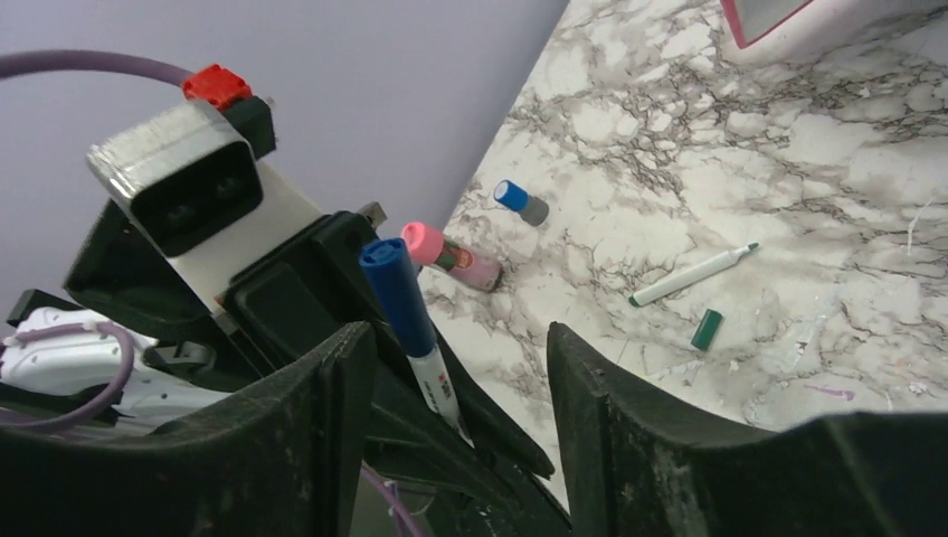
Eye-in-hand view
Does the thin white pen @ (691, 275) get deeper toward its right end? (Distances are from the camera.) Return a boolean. false
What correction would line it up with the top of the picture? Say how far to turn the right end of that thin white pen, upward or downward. turn it down by 24°
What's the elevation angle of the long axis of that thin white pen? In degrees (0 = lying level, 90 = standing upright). 2°
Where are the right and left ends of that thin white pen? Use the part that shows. (758, 245) and (630, 302)
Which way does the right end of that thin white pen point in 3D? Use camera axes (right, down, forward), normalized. (0.69, -0.42, -0.58)
